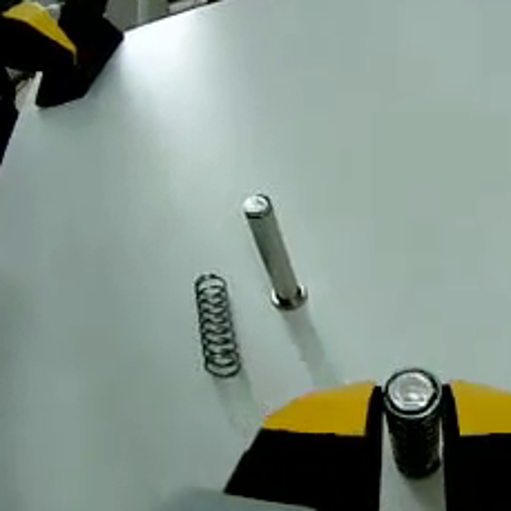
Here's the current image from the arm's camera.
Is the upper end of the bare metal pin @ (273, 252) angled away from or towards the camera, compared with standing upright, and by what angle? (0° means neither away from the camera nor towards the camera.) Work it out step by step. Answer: Ends: upper (254, 194); lower (293, 310)
Axis, lower to upper (right, down, forward): (-0.25, -0.69, -0.68)
Up: (-0.26, -0.69, -0.67)
Result: 1° towards
